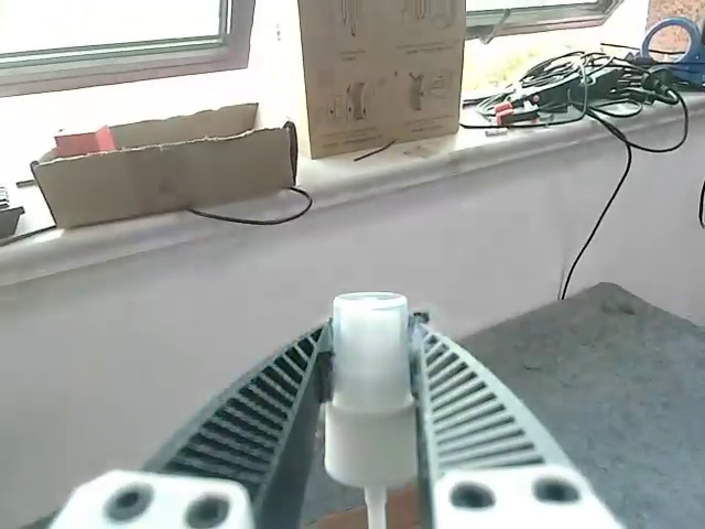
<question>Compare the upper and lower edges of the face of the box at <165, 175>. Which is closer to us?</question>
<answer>The upper edge</answer>
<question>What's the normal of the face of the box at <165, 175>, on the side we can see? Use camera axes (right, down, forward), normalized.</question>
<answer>[0.30, 0.54, -0.79]</answer>
